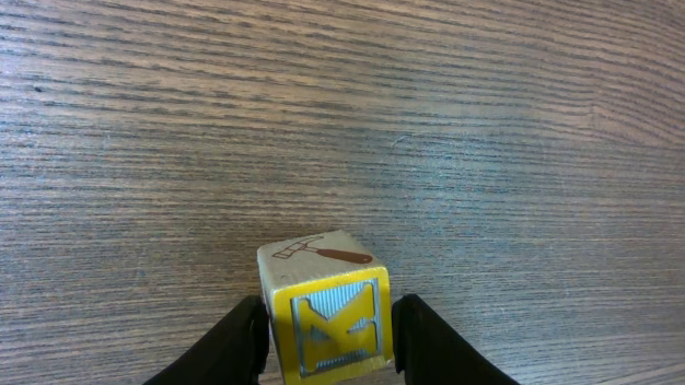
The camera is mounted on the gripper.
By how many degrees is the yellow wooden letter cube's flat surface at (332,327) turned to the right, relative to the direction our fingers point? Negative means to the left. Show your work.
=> Normal (right, down, forward): x=0.26, y=0.13, z=-0.96
Fingers: x=-0.01, y=-0.45, z=0.89
Result: 15
